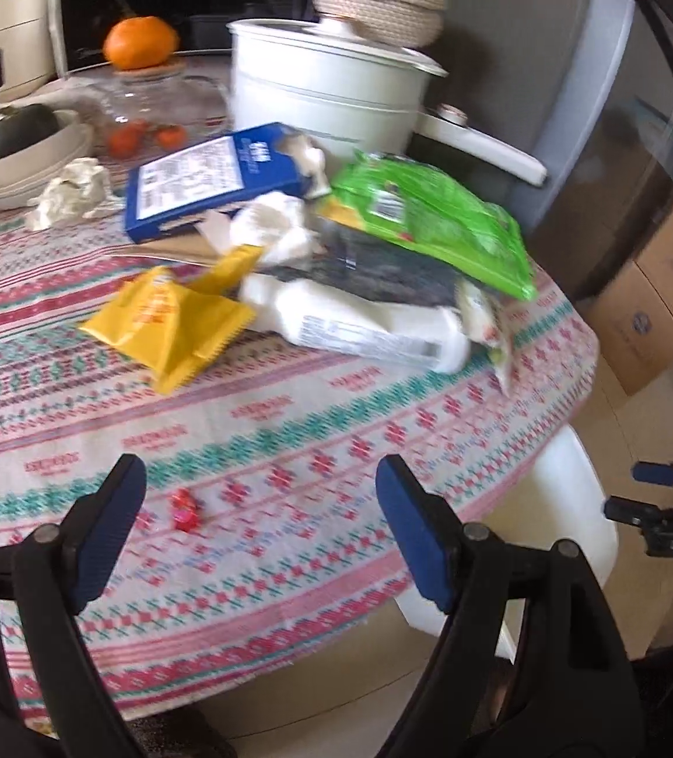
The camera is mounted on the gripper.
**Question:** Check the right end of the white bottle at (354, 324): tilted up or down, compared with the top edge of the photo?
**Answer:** down

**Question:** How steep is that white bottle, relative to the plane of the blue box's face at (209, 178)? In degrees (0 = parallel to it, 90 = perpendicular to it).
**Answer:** 9 degrees

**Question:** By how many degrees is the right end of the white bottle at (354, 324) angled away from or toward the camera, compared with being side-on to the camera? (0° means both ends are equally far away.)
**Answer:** 11 degrees away

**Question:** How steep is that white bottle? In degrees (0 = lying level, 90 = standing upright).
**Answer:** 3 degrees

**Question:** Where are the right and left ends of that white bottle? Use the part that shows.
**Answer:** (469, 352) and (238, 299)

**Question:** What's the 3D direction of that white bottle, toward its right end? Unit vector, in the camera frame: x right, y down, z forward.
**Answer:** [0.97, 0.21, 0.15]

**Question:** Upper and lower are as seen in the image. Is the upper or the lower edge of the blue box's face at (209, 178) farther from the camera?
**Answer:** upper

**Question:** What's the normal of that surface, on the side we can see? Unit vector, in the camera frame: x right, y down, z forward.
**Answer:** [0.03, -0.22, -0.98]

